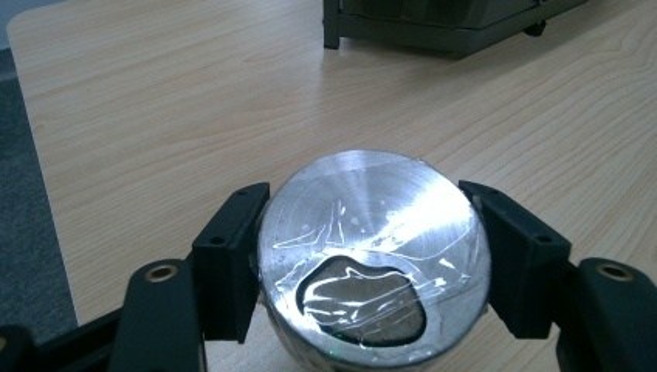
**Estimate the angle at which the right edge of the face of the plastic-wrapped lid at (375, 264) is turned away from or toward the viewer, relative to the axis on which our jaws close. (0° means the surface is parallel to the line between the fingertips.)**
Away from the viewer by 1°.

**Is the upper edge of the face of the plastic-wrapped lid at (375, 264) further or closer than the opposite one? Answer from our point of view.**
Further.

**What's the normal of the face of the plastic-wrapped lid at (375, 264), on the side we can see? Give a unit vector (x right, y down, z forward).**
(0.01, -0.55, -0.83)

